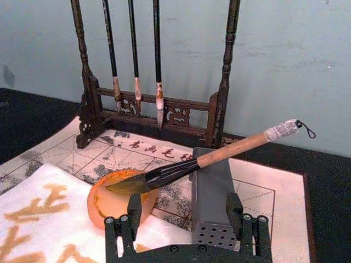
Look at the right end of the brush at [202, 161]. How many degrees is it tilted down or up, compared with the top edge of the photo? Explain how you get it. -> Ends: right [301, 124]; left [108, 196]
Result: 20 degrees up
